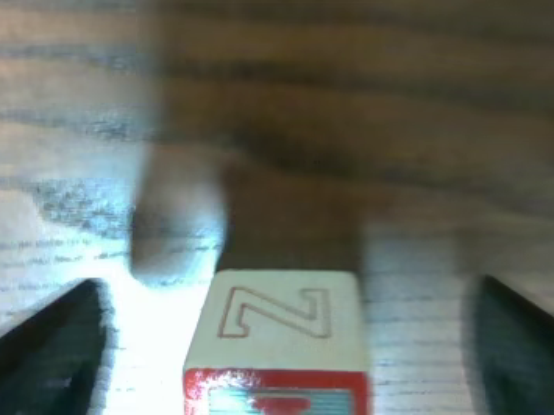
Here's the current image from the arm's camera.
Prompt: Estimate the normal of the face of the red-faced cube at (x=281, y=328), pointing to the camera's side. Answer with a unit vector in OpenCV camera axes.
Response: x=-0.06, y=-0.91, z=-0.40

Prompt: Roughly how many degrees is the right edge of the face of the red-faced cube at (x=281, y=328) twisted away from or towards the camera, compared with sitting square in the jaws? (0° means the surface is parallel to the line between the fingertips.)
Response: 3° towards.

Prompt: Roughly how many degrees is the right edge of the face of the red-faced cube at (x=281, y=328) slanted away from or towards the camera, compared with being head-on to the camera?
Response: 5° towards.

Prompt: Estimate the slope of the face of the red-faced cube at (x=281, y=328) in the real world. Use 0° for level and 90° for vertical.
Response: 88°.

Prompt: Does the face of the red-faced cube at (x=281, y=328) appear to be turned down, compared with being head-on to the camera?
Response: No.

